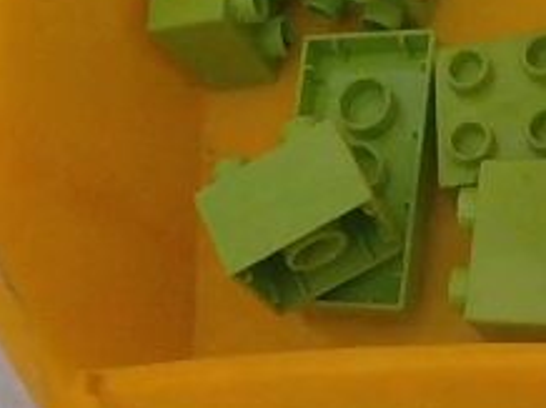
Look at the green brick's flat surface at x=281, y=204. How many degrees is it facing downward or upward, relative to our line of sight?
Up by 21°.

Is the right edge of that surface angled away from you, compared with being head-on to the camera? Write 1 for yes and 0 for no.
0

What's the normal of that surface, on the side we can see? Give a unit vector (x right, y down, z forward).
x=-0.30, y=-0.34, z=-0.89

